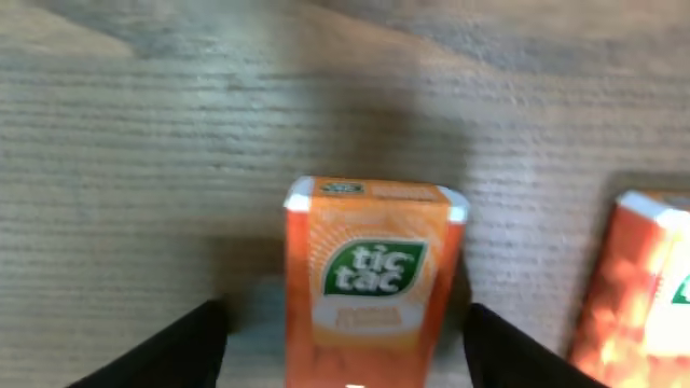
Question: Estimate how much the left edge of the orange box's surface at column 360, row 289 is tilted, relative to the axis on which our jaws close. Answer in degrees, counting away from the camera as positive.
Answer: -3

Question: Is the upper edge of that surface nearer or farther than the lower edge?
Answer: nearer

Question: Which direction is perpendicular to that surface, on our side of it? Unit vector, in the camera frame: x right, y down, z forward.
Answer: (0.01, 0.32, -0.95)

